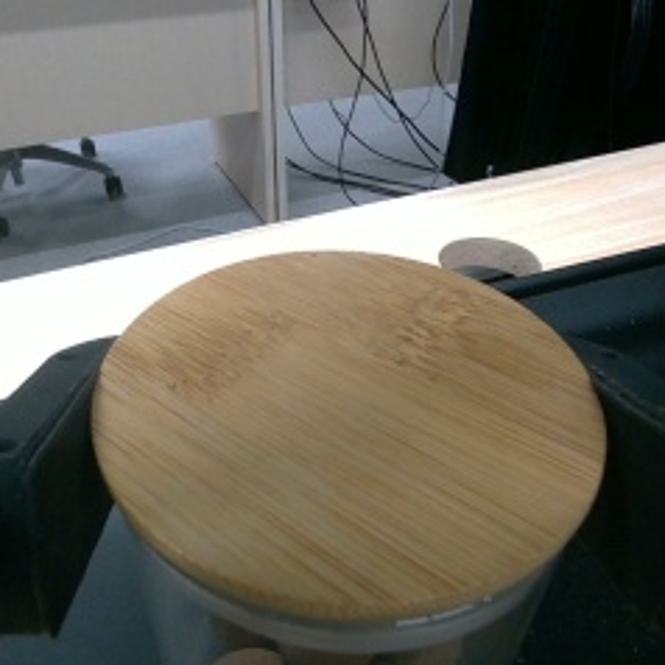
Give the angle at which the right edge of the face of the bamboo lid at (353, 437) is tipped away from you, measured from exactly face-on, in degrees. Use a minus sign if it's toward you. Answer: 7
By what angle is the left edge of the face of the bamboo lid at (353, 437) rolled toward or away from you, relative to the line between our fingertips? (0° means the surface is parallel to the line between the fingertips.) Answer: 1 degree toward me.
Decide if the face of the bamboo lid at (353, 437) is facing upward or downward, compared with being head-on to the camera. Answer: Upward.
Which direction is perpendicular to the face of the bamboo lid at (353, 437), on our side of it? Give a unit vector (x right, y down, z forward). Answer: (0.07, -0.76, -0.65)
